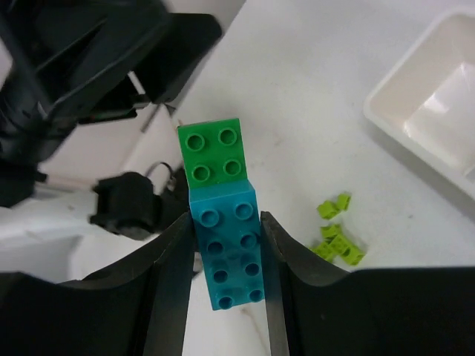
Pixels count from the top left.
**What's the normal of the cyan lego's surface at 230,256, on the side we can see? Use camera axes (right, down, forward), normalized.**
[0.15, 0.30, -0.94]

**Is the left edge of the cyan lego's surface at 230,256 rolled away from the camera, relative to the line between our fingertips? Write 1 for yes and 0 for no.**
0

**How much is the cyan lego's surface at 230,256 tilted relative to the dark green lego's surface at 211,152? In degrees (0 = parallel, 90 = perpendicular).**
7°.

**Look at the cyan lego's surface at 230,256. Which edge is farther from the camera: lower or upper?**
The lower edge.

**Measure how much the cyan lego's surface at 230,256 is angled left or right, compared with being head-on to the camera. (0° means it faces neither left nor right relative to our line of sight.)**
9° right.

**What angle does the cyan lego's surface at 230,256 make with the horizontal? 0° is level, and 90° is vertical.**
63°.

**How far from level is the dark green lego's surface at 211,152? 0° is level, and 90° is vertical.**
59°.

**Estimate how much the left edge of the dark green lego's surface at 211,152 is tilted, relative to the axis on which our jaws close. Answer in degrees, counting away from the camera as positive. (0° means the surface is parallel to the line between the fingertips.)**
-8

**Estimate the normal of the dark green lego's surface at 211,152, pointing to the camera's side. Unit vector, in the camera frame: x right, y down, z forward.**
[0.12, 0.18, -0.98]

